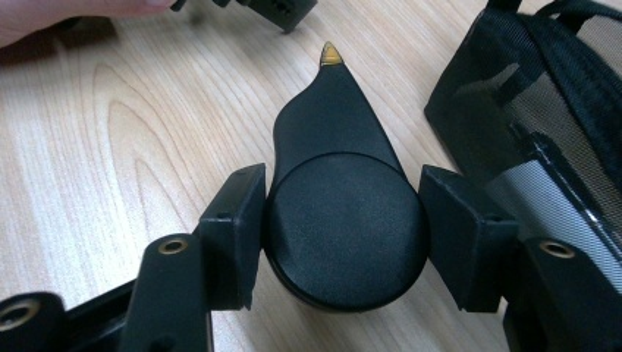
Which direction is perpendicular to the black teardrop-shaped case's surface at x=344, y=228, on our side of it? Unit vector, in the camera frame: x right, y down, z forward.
x=0.00, y=-0.40, z=-0.92
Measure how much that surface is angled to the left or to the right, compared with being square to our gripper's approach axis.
0 deg
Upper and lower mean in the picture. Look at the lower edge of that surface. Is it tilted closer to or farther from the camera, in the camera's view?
closer
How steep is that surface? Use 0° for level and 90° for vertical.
5 deg
